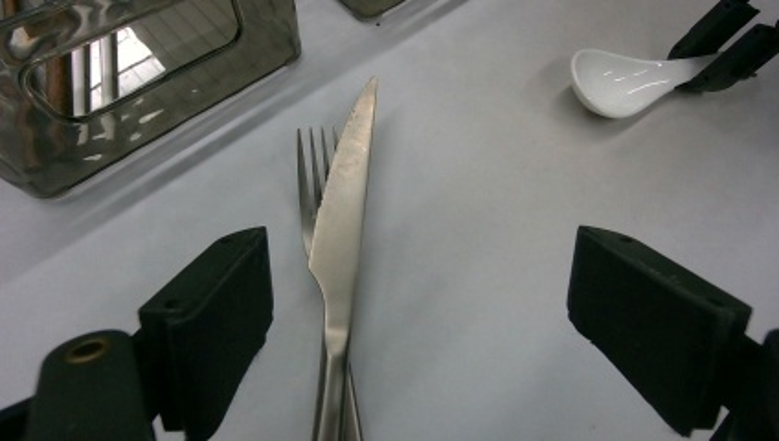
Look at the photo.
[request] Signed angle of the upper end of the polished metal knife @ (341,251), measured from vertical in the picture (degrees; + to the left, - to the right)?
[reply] -5
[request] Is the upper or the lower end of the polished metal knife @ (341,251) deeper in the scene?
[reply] upper
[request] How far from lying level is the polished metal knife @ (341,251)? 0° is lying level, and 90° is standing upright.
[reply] 6 degrees
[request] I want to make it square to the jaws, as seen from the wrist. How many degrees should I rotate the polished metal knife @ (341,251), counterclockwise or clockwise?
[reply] turn it CCW by 4 degrees
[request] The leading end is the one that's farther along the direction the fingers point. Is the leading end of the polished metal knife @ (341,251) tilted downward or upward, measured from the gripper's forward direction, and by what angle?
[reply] up by 56 degrees
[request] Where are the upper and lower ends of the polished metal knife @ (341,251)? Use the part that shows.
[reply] (358,75) and (324,440)
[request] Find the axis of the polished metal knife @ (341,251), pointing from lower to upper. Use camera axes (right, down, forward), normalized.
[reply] x=0.06, y=-0.96, z=0.28
